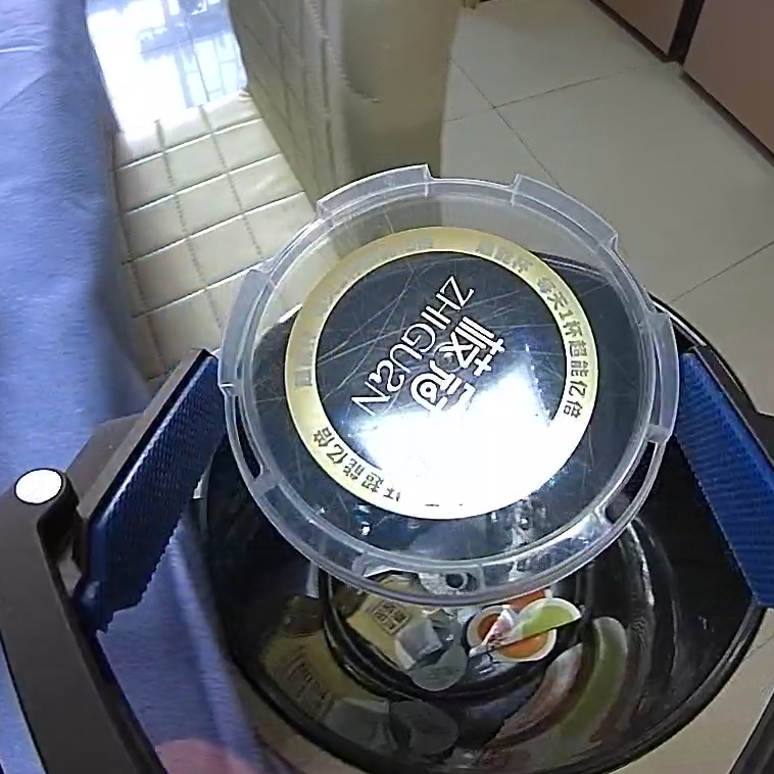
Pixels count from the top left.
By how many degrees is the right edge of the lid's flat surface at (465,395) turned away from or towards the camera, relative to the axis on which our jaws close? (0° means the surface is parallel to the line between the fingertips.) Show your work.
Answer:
Normal (right, down, forward): (-0.09, -0.29, -0.95)
Line between the fingertips: (1.00, 0.02, -0.09)
Result: 0 deg.
